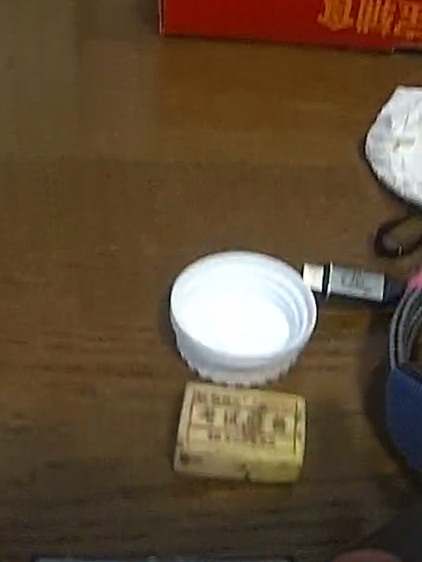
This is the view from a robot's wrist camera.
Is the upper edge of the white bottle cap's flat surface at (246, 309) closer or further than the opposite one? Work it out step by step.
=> Normal (right, down, forward): x=0.09, y=-0.68, z=-0.73
Result: further
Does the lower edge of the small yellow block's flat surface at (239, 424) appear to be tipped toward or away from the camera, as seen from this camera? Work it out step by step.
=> Normal (right, down, forward): x=0.09, y=-0.75, z=-0.65
Result: toward
